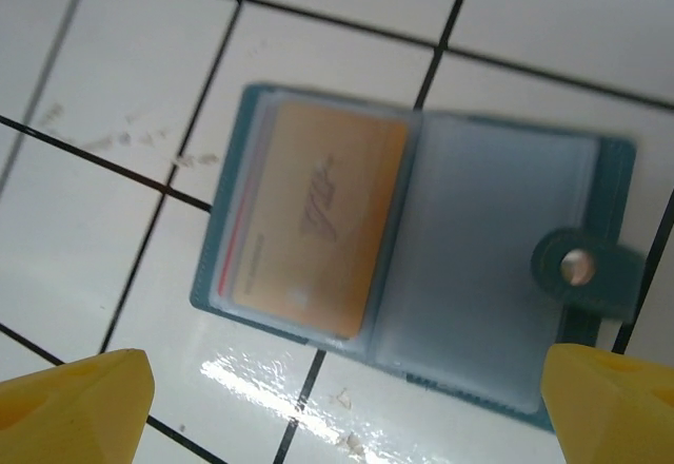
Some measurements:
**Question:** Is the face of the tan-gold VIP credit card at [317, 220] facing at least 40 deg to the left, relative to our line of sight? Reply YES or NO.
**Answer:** NO

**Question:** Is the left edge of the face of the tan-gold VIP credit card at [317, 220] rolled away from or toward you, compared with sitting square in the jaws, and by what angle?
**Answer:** away by 12 deg

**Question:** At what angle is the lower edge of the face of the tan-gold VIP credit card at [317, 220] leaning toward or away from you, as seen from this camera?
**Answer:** toward by 5 deg

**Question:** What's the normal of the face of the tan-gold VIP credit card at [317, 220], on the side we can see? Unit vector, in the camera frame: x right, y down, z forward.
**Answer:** (-0.23, -0.05, -0.97)

